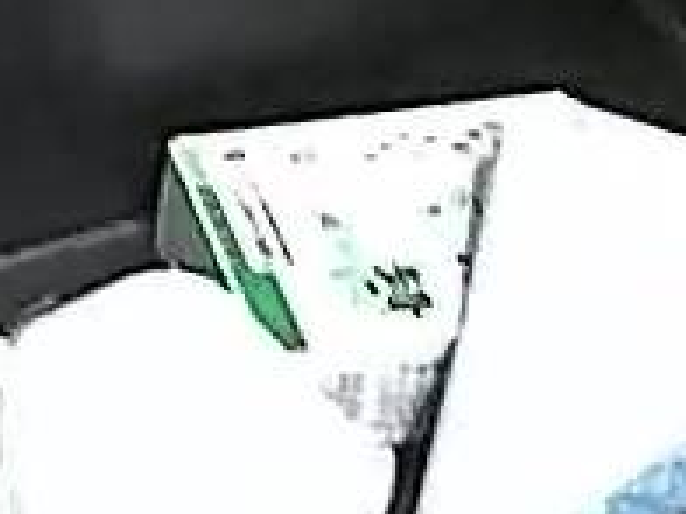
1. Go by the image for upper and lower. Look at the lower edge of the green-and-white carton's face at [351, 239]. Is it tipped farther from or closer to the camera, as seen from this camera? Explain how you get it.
Normal (right, down, forward): [0.06, -0.73, -0.68]
Result: closer to the camera
